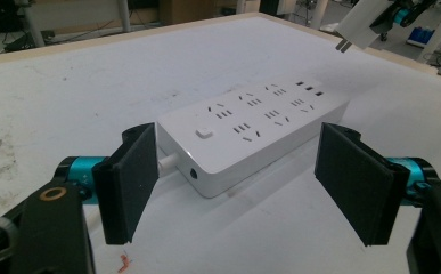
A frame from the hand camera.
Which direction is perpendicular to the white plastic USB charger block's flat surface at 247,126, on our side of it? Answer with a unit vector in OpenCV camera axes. x=0.11, y=-0.76, z=-0.64
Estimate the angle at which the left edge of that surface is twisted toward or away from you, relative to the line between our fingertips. Toward by 5°
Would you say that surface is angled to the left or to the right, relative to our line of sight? Right
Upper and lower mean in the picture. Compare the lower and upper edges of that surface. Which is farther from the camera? Upper
